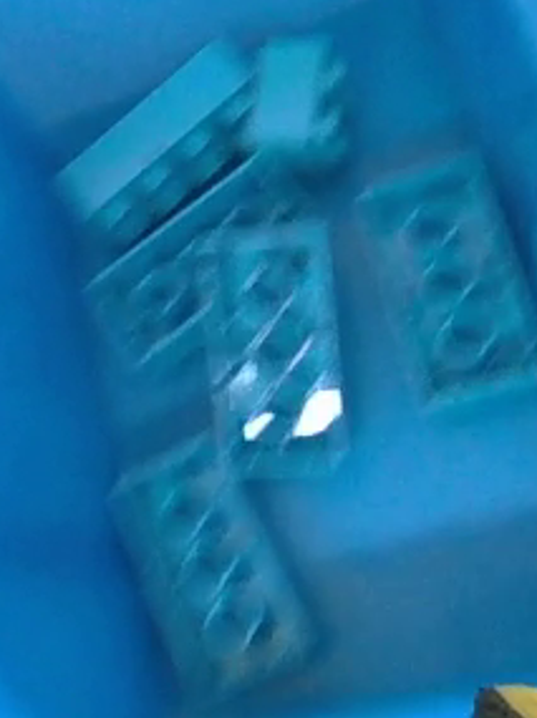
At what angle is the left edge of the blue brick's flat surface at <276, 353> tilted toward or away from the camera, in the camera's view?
8 deg away from the camera.

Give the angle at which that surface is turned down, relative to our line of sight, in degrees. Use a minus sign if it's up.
2

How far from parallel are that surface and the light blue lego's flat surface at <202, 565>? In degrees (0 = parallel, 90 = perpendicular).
15 deg.

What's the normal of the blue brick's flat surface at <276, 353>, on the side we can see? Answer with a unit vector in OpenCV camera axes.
[-0.14, 0.03, -0.99]

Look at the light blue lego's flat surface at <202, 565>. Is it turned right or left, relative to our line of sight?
Left.

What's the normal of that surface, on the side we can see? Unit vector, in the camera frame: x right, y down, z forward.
[-0.11, -0.23, -0.97]

